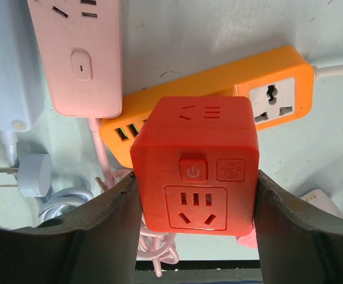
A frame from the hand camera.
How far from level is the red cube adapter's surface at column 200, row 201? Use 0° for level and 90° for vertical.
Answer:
18 degrees
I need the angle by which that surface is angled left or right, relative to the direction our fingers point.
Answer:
5 degrees left
